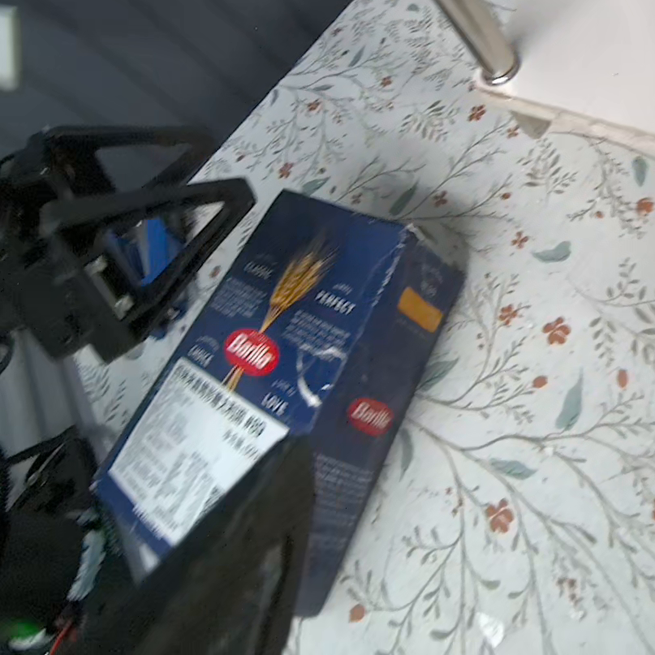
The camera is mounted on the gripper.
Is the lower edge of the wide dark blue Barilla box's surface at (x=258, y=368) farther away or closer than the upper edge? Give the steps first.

Normal (right, down, forward): (-0.62, -0.40, -0.68)
Result: Closer.

